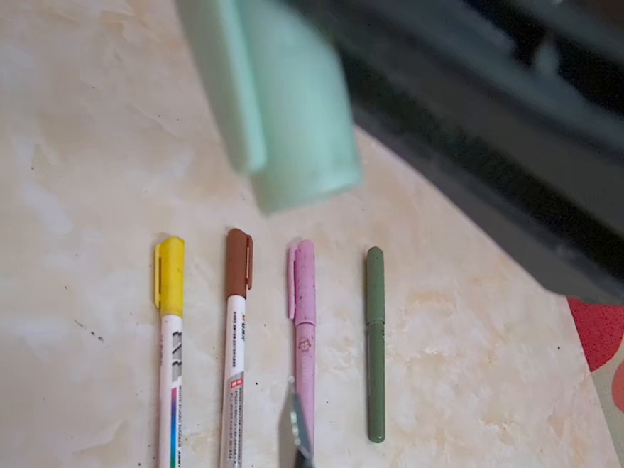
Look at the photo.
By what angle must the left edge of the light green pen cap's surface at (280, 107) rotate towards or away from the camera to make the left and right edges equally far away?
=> turn it 2° away from the camera
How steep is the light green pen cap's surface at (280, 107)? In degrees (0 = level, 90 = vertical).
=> 49°
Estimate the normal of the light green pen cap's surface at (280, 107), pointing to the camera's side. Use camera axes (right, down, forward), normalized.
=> [0.09, 0.03, -1.00]
